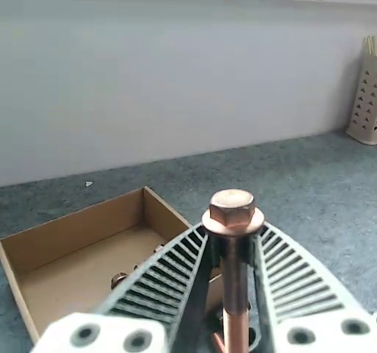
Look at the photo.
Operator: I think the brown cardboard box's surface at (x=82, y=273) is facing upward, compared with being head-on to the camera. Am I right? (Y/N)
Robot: Y
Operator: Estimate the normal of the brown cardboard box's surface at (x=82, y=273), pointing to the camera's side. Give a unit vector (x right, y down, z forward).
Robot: [0.03, -0.84, -0.54]
